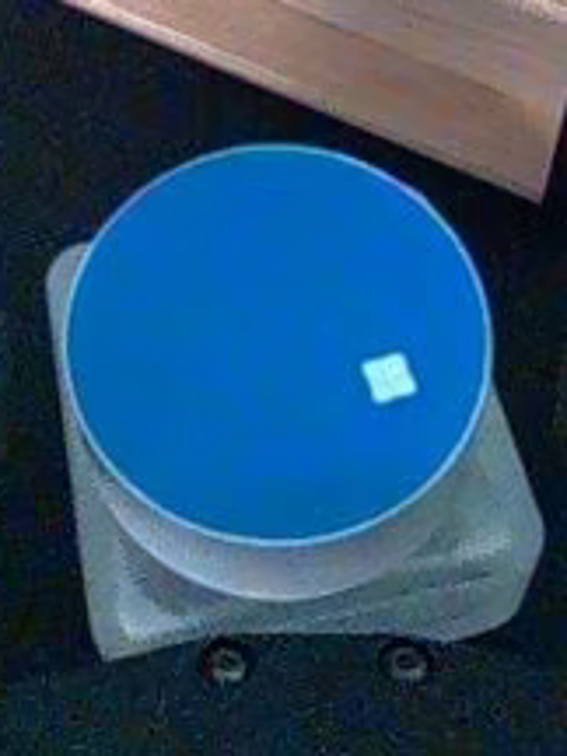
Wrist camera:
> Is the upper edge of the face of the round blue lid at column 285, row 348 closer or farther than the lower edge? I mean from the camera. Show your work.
Normal (right, down, forward): x=0.02, y=-0.41, z=-0.91
Result: Farther
